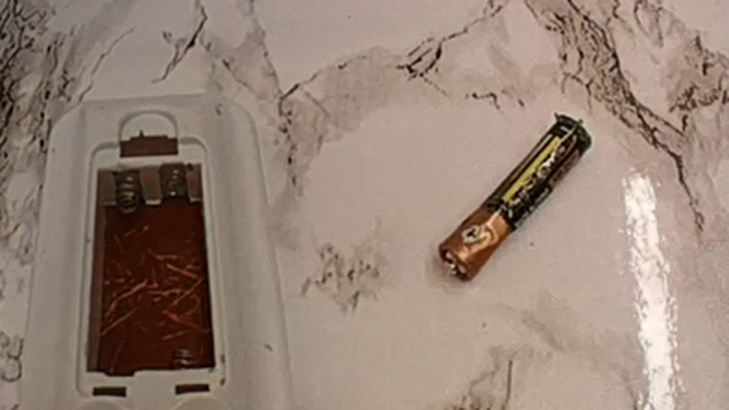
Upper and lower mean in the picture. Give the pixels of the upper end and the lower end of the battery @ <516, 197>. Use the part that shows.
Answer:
<581, 124> and <448, 266>
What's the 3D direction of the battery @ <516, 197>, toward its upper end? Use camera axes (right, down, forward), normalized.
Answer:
(0.73, -0.64, 0.23)
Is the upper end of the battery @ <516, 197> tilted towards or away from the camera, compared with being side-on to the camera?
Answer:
Away.
